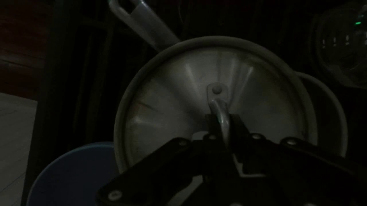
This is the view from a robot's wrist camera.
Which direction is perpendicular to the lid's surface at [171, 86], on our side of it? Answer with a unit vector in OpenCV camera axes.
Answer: [-0.10, -0.03, -0.99]
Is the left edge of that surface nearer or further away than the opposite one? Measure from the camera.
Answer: further away
